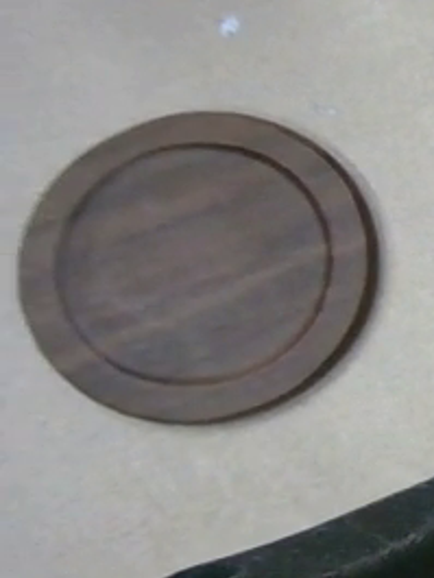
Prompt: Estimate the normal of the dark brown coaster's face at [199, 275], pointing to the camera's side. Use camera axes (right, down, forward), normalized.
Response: [-0.46, -0.14, -0.87]

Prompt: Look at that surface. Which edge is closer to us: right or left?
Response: right

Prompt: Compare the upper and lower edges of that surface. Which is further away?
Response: upper

